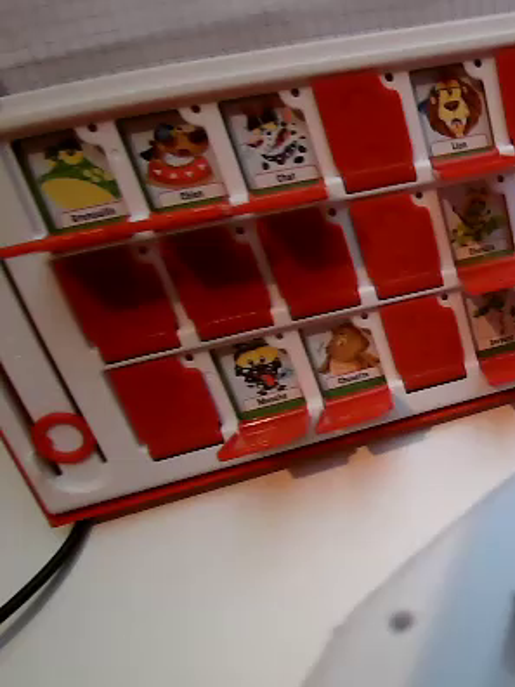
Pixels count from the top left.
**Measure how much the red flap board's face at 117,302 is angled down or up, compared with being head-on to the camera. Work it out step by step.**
Normal (right, down, forward): [-0.14, 0.26, -0.96]
Result: Down by 13°.

